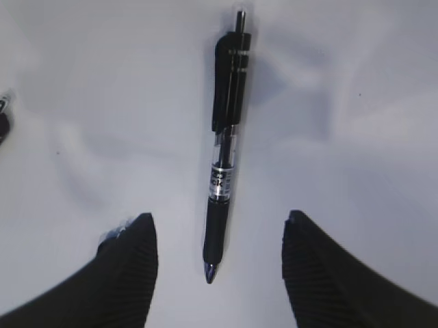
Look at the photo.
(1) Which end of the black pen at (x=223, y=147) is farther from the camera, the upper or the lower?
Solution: The lower end
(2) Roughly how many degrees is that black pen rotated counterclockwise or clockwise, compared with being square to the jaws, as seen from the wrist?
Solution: 5° clockwise
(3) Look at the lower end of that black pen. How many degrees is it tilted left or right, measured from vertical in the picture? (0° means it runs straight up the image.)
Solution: 5° left
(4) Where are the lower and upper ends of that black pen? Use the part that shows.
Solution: (x=211, y=283) and (x=236, y=10)
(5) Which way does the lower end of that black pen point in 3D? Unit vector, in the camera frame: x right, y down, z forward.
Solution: x=-0.08, y=0.93, z=0.35
